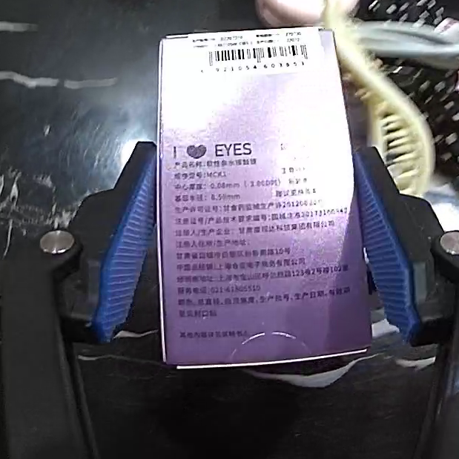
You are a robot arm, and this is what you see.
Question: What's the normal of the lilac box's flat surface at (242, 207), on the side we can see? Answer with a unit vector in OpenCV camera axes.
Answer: [0.00, -0.08, -1.00]

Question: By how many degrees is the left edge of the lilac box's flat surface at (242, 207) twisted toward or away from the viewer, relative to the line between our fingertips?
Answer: 2 deg toward the viewer

